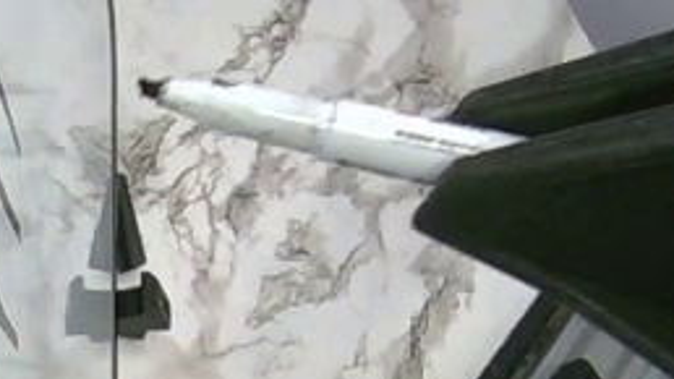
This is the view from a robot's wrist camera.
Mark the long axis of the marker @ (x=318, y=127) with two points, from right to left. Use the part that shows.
(x=510, y=168) and (x=138, y=89)

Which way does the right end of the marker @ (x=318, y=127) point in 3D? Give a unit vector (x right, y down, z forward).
(0.96, 0.26, 0.02)

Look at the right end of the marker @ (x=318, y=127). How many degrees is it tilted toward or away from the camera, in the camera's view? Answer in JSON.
{"direction": "none", "degrees": 0}

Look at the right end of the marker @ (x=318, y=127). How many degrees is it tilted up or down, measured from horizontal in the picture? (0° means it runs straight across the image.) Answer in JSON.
{"direction": "down", "degrees": 12}

